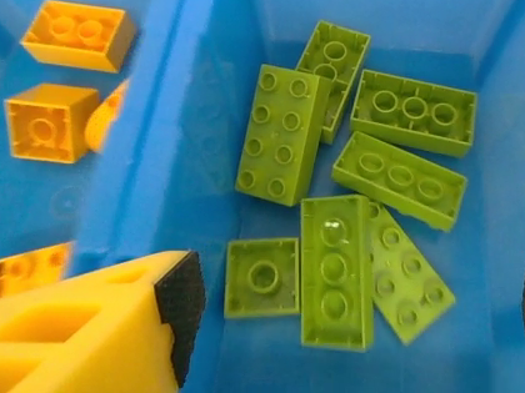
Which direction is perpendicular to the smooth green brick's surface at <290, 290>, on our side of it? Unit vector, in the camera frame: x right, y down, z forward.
(-0.08, -0.18, -0.98)

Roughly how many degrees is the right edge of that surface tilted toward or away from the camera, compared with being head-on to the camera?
1° toward the camera

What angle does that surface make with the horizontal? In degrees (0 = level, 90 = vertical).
7°

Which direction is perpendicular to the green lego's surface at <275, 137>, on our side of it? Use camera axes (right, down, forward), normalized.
(-0.41, 0.12, -0.90)

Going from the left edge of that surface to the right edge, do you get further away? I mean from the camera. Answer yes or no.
no

